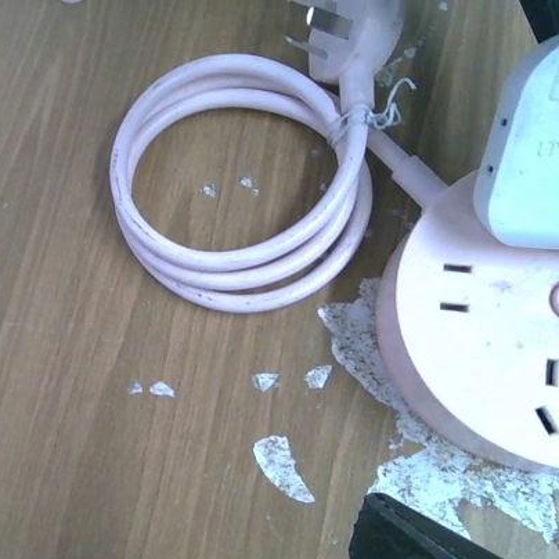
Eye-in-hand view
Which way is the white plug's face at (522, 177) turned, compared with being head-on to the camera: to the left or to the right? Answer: To the right.
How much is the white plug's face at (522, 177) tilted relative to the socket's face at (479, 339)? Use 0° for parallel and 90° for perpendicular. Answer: 25 degrees.
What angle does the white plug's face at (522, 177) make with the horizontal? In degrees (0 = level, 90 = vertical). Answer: 25 degrees.
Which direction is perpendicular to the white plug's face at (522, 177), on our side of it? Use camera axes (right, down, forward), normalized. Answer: x=0.07, y=0.12, z=-0.99
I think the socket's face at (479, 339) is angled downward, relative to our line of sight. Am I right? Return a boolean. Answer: False
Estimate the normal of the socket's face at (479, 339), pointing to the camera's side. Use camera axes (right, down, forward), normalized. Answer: x=0.01, y=-0.30, z=-0.95
